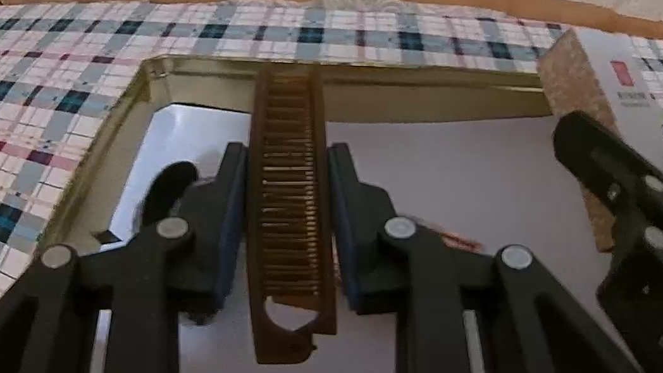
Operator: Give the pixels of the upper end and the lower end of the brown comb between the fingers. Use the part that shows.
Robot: [282, 68] and [296, 363]
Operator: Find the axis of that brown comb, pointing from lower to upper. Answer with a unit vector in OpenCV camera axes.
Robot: x=-0.10, y=-0.93, z=0.35
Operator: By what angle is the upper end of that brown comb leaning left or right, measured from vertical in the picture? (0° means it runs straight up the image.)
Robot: 3° left.
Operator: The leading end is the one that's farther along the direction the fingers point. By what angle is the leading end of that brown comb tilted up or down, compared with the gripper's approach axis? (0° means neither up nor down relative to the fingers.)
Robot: 35° up.
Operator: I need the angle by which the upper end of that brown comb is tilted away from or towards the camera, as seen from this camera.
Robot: 19° away from the camera.
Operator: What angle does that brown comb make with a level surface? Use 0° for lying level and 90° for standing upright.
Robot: 13°.
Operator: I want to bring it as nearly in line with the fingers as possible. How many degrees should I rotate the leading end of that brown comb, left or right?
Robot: Turn it 3° right.
